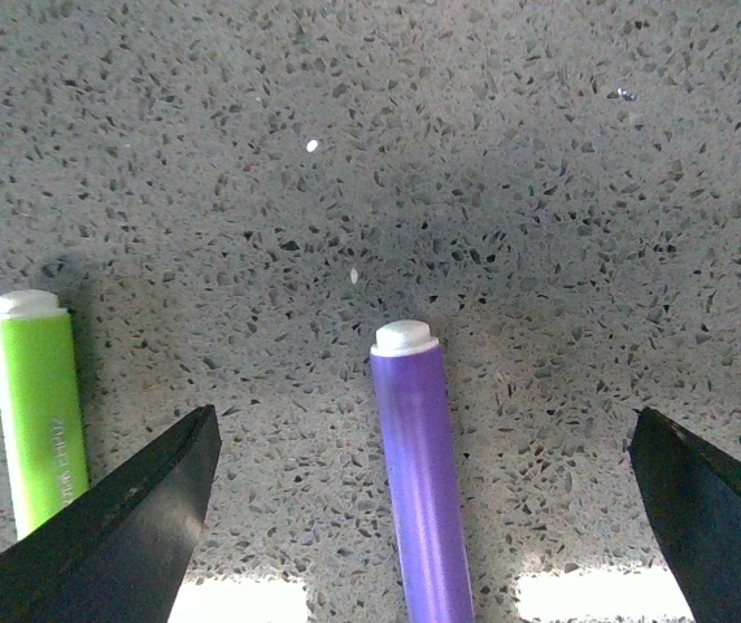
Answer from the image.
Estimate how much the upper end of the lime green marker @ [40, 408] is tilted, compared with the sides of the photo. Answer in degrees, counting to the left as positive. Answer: 6
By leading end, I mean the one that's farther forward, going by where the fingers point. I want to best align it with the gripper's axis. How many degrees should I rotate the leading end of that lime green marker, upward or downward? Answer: turn it 65 degrees downward
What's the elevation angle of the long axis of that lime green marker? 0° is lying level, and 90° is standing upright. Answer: 0 degrees
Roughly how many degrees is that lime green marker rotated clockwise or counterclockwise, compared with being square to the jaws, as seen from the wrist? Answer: 4 degrees counterclockwise
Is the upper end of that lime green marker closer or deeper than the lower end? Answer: closer
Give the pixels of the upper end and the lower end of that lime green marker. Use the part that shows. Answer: [28, 290] and [52, 530]
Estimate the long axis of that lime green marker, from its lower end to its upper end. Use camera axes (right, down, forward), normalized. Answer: (-0.04, -1.00, -0.08)
